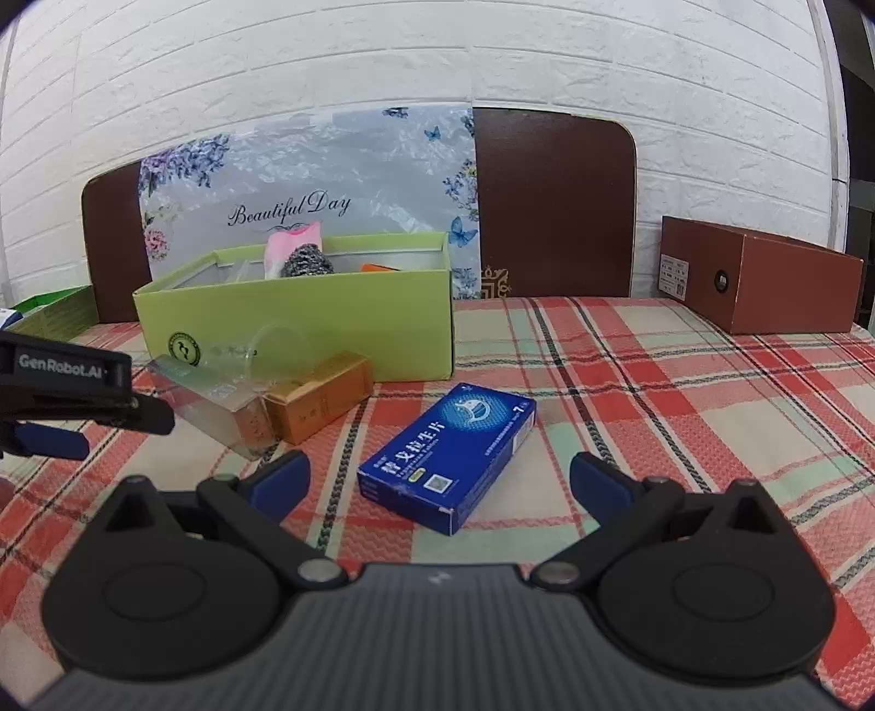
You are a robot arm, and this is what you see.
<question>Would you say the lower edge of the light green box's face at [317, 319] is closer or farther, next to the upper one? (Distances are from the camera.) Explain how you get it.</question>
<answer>Normal (right, down, forward): [-0.01, 0.47, -0.88]
Result: farther</answer>
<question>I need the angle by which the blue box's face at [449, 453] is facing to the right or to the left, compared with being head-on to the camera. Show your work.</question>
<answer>Normal (right, down, forward): [-0.02, -0.91, -0.42]
Result: to the left by 1 degree</answer>
